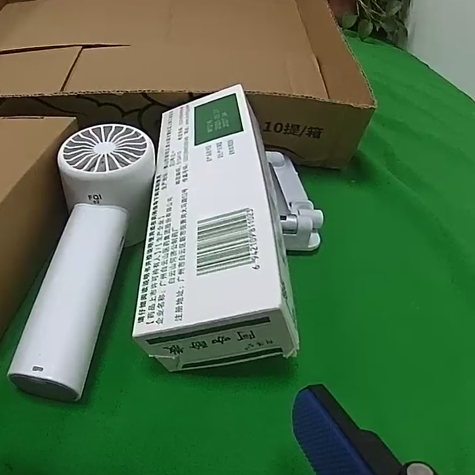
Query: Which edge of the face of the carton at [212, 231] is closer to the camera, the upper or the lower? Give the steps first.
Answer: Normal (right, down, forward): (-0.32, -0.64, -0.70)
Result: The lower edge.
